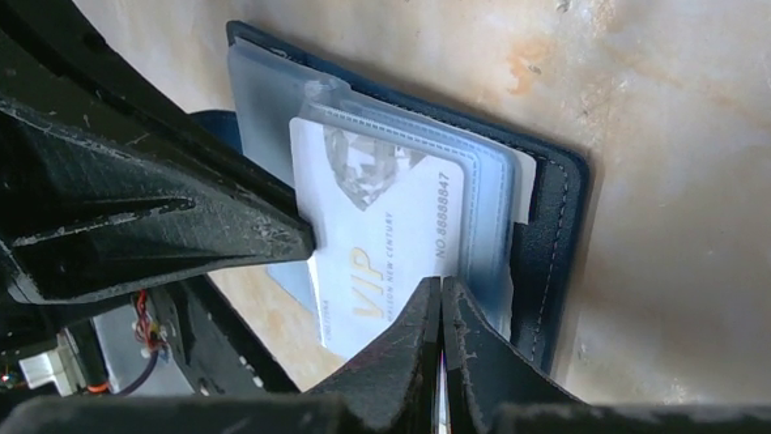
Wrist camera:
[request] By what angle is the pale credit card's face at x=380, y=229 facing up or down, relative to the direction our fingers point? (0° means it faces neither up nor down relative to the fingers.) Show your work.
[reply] Normal (right, down, forward): (-0.59, 0.42, -0.69)
Fingers: (0.08, -0.77, 0.63)
Result: 21° up
